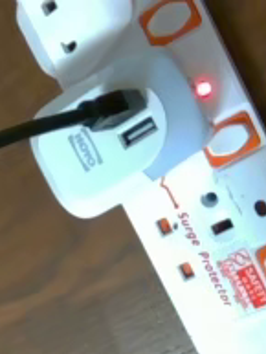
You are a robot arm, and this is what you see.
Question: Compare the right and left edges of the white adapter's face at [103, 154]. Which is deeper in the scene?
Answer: Left

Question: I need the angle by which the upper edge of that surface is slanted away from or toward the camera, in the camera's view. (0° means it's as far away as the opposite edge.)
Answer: Toward by 7 degrees

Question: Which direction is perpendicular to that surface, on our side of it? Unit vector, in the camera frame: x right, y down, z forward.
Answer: [-0.27, 0.14, -0.95]

